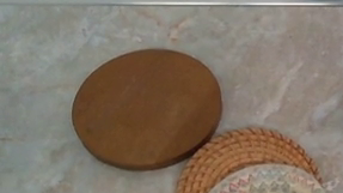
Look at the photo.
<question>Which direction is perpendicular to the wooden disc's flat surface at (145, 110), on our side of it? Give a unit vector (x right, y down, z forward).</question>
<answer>x=-0.14, y=-0.56, z=-0.82</answer>
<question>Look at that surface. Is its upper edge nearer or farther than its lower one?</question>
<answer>Farther.</answer>
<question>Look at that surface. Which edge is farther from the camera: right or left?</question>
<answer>Left.</answer>
